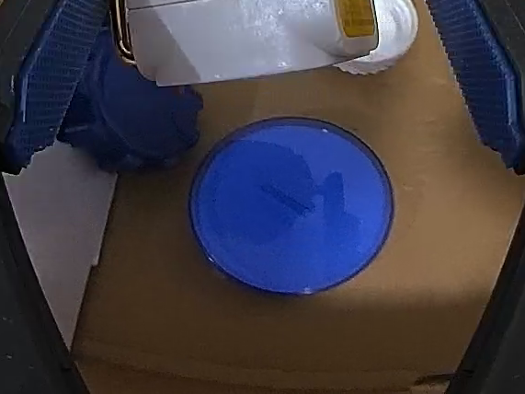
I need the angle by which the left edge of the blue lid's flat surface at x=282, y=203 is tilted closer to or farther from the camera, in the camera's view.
closer by 2 deg
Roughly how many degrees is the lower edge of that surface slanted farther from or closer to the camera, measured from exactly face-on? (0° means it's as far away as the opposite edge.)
closer by 10 deg
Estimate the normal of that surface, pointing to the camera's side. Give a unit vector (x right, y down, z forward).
(0.01, -0.19, -0.98)
